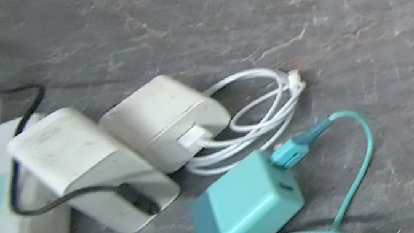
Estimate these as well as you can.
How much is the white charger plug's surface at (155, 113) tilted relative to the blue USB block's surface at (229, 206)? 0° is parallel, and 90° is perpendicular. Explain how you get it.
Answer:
Normal (right, down, forward): (-0.59, -0.60, -0.54)
Other normal: (-0.70, -0.42, -0.58)
Result: 13 degrees
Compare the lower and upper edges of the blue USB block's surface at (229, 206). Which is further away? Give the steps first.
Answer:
Normal (right, down, forward): (-0.70, -0.42, -0.58)
Result: upper
